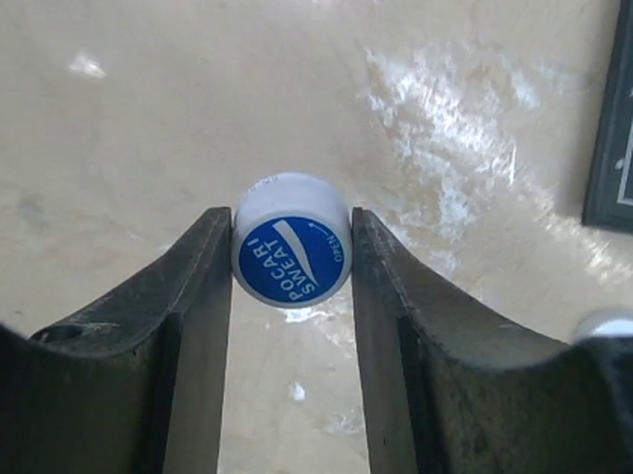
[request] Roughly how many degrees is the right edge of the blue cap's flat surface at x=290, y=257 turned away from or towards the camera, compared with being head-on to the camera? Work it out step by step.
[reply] Normal (right, down, forward): [0.09, 0.46, -0.88]
Result: 3 deg away from the camera
